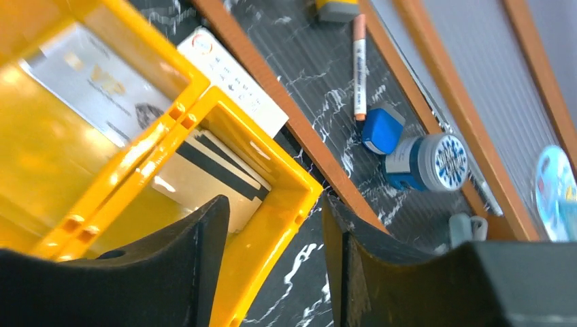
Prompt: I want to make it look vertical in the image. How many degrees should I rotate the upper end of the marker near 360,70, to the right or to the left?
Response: turn it to the right by 1°

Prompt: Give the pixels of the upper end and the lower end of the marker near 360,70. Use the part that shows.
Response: 359,14 and 360,120

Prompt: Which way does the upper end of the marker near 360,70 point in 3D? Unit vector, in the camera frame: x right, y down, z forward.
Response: x=0.00, y=-1.00, z=0.04

